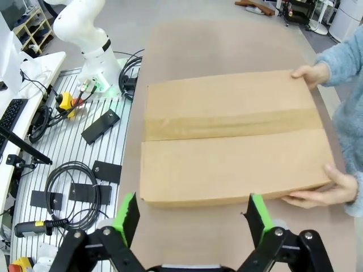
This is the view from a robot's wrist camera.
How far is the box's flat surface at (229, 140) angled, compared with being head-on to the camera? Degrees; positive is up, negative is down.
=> 27
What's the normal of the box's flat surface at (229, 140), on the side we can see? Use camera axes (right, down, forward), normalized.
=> (-0.12, -0.47, -0.88)
